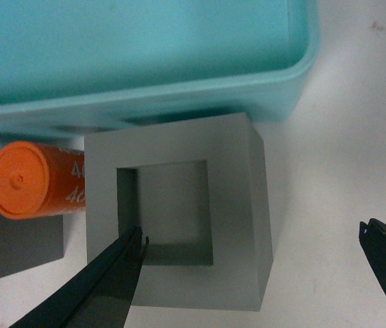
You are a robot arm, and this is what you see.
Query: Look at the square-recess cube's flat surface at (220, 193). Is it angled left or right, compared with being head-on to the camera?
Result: Left.
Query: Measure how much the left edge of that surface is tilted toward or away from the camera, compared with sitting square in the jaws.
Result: 16° away.
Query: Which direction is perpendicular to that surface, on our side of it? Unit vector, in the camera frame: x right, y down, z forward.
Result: [-0.36, -0.09, -0.93]
